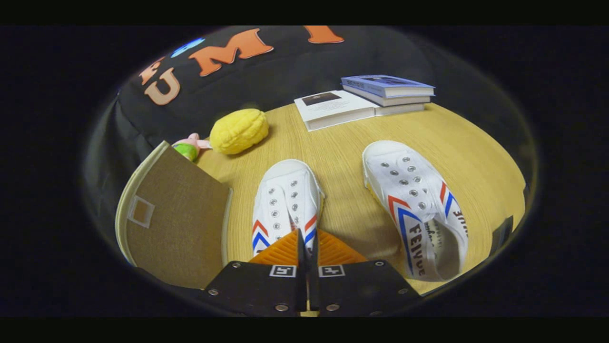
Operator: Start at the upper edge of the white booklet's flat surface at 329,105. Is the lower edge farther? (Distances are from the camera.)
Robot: no
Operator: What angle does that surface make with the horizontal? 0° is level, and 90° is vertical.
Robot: 1 degree
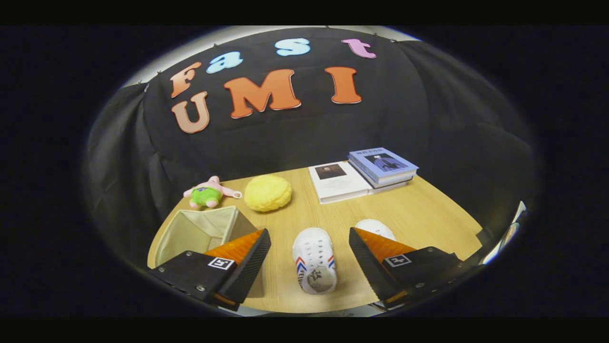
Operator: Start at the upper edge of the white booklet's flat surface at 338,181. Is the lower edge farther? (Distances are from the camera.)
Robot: no
